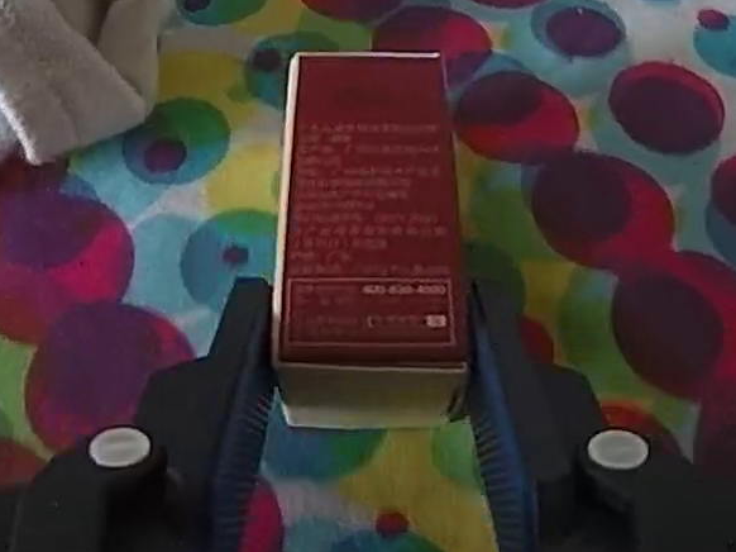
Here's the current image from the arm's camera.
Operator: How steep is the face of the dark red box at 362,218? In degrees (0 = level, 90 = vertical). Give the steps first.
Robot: Normal (right, down, forward): [-0.03, -0.44, -0.90]
Up: [-0.01, -0.47, -0.88]
Result: 2 deg.
